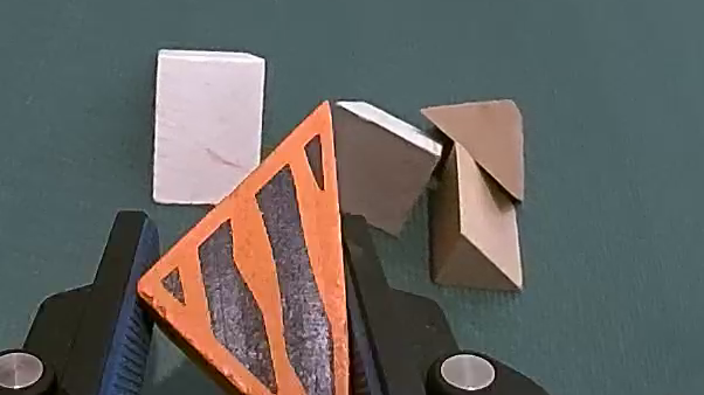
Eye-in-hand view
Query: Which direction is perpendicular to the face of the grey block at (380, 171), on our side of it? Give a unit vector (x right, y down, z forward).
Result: [-0.36, 0.69, -0.63]
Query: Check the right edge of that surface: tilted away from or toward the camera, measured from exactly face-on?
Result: toward
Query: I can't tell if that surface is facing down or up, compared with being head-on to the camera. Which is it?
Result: down
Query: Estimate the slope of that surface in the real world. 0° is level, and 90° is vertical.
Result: 87 degrees
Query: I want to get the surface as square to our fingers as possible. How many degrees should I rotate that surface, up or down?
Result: turn it 23 degrees up
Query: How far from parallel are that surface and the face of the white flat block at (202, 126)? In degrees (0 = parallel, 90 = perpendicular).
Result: 49 degrees
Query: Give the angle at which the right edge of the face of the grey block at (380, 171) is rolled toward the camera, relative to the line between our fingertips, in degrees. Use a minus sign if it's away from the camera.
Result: 28
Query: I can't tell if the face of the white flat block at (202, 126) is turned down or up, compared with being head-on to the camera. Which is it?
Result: down
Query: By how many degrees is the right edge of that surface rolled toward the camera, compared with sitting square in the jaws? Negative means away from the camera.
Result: -5
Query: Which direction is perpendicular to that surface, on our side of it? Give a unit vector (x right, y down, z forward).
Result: [0.26, 0.24, -0.94]
